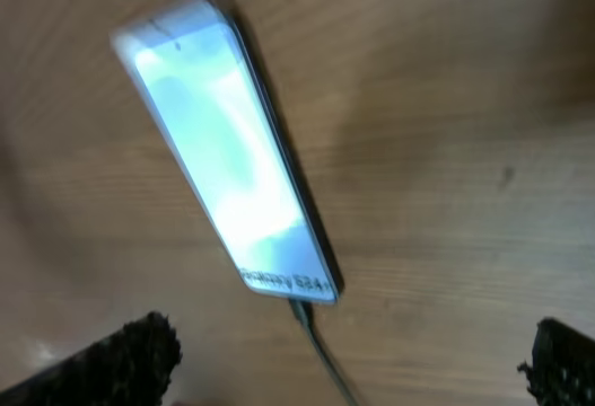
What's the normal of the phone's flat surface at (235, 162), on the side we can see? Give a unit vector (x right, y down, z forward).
[-0.51, 0.53, -0.68]

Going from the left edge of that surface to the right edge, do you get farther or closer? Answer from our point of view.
Closer

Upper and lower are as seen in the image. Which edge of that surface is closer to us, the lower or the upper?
Upper

